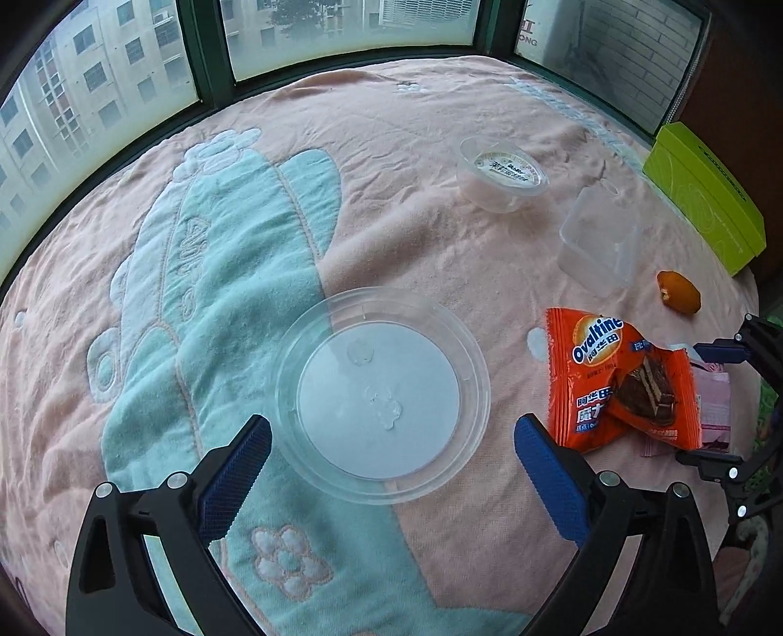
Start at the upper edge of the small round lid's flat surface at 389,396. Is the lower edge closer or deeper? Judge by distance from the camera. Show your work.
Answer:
Normal (right, down, forward): (0.04, -0.46, -0.89)
Result: closer
